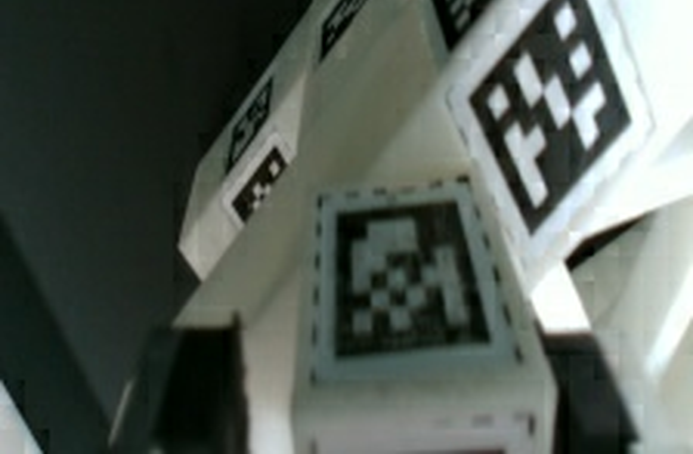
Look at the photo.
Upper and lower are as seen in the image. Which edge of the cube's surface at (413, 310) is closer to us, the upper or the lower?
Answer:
the lower edge
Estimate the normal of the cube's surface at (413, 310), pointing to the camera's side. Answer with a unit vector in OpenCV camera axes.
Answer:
(-0.01, -0.86, -0.52)
